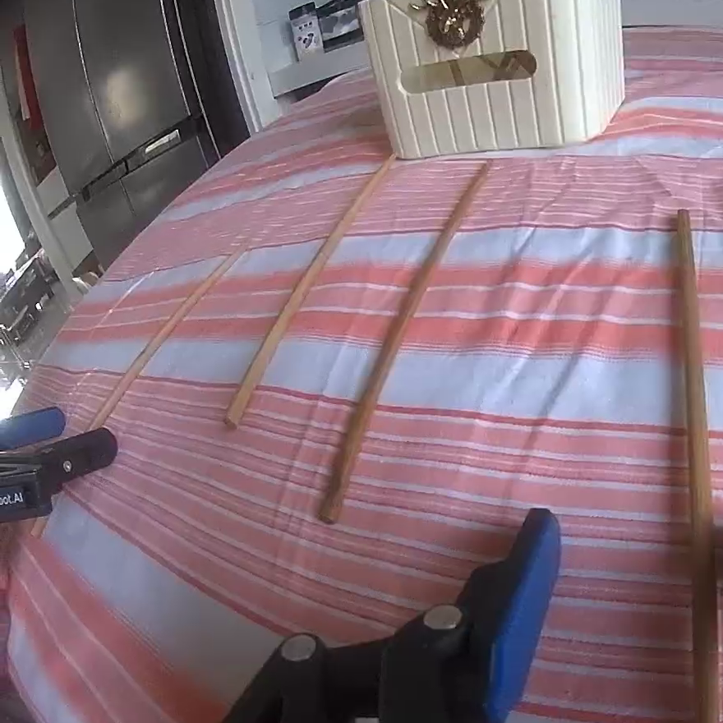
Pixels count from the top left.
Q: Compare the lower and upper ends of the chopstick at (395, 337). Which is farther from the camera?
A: the upper end
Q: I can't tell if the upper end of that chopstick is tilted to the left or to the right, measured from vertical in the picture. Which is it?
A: to the right
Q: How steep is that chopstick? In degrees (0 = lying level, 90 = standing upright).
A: 0°
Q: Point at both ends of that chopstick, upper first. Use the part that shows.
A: (488, 162) and (325, 522)
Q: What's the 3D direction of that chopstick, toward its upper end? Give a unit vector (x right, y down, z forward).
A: x=0.36, y=-0.72, z=0.59
